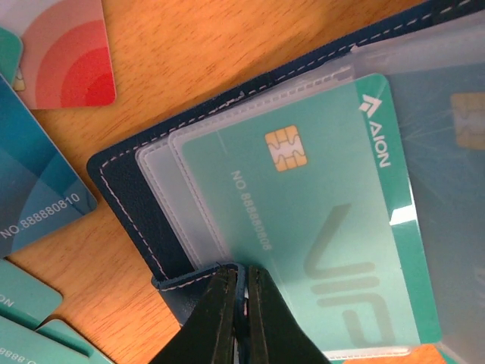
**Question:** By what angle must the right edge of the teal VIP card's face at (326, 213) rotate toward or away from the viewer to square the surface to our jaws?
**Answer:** Turn it 8° away from the viewer

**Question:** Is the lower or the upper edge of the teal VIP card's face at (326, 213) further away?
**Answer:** Lower

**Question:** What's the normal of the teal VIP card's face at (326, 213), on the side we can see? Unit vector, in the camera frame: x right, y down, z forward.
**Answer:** (-0.15, 0.40, -0.90)

